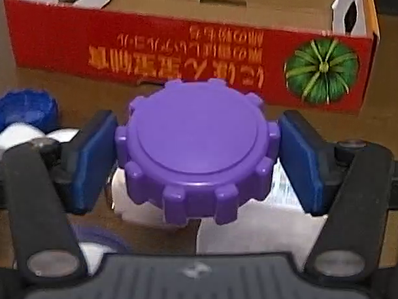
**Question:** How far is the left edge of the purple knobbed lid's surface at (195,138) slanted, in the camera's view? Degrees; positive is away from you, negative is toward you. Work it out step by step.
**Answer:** Normal (right, down, forward): x=0.03, y=-0.57, z=-0.82
Result: -2

